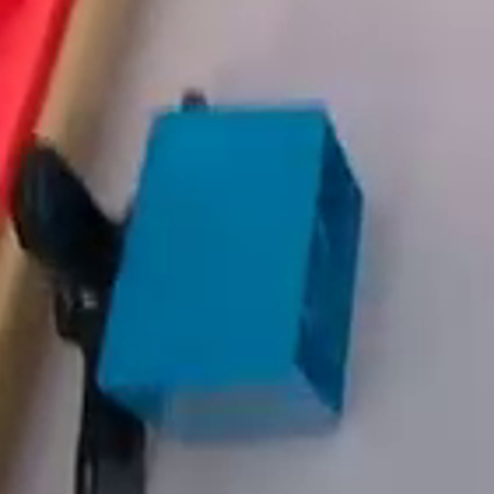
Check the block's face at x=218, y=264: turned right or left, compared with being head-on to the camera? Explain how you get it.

Normal (right, down, forward): (-0.34, -0.30, -0.89)
Result: left

